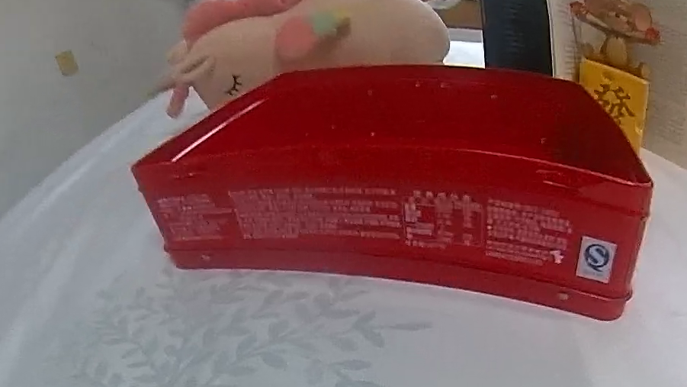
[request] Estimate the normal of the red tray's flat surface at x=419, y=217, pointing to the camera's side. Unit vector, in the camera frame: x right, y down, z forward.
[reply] (-0.29, 0.41, -0.86)
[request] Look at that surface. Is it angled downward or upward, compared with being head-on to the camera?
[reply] Downward
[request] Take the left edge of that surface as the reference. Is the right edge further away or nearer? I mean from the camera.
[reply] Nearer
